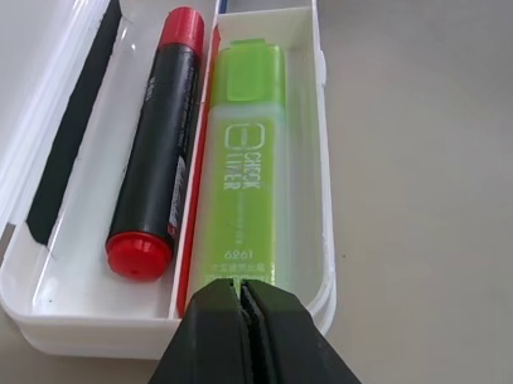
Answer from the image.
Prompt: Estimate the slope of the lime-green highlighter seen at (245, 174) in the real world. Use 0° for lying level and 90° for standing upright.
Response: 3 degrees

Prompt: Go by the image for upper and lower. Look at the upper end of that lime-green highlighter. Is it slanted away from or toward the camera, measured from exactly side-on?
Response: Away

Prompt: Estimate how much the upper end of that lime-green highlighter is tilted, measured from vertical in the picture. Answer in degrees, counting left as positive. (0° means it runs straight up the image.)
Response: -3

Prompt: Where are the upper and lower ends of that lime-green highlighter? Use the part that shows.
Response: (253, 39) and (238, 299)

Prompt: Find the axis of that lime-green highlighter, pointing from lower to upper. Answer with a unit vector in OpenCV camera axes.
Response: x=0.03, y=-0.76, z=0.65

